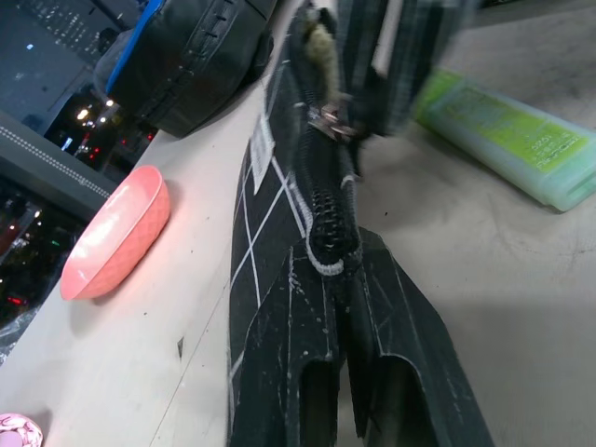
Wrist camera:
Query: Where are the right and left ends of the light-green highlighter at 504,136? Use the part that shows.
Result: 595,192 and 425,88
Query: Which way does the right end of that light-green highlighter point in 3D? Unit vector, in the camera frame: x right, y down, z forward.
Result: (0.21, 0.58, -0.79)
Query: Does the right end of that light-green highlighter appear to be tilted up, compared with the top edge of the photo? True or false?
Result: False.
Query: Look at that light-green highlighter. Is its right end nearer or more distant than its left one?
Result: Nearer.
